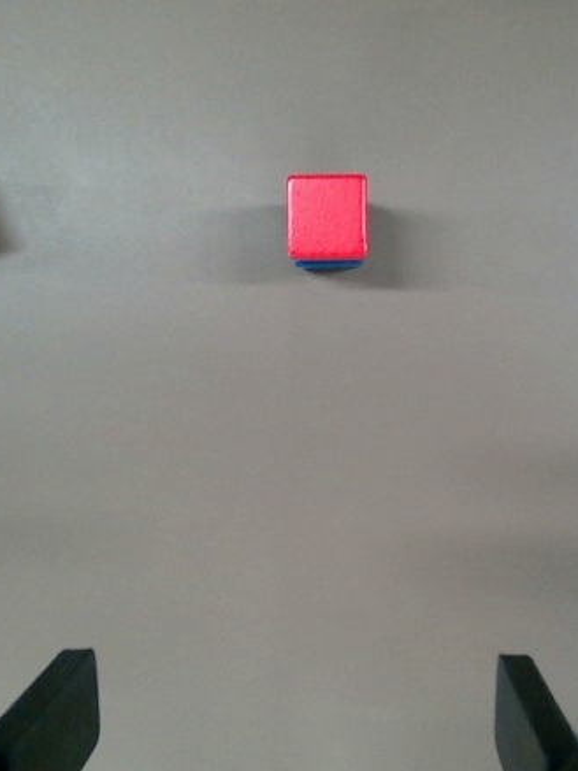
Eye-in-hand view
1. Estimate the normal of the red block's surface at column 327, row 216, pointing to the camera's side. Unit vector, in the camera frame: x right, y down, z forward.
[-0.09, 0.13, -0.99]
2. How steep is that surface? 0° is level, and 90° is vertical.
1 deg
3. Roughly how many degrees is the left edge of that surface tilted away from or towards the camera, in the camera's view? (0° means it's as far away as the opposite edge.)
Away by 2 deg
